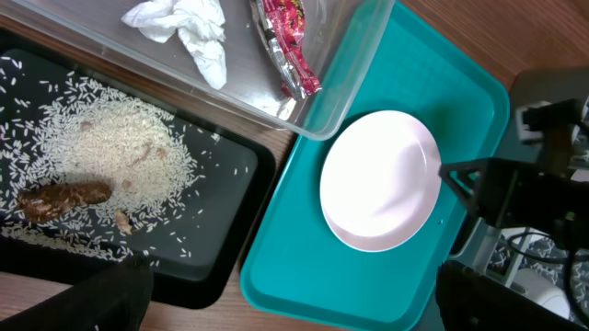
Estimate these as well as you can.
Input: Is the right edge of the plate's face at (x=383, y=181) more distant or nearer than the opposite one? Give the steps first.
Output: Normal (right, down, forward): [0.33, 0.17, -0.93]
Result: More distant
